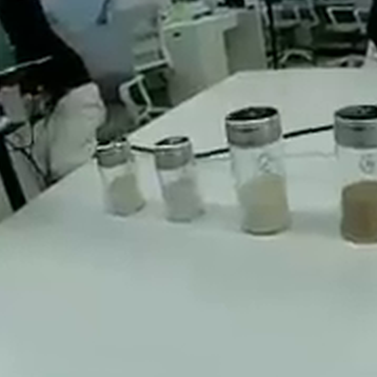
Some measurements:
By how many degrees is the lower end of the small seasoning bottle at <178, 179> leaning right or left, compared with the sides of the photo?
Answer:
11 deg right
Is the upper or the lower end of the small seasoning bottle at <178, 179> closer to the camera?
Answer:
The upper end
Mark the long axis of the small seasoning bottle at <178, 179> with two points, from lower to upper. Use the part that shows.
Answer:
<186, 222> and <170, 137>
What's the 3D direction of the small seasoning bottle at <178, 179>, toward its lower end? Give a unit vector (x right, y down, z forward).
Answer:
[0.17, 0.92, 0.36]
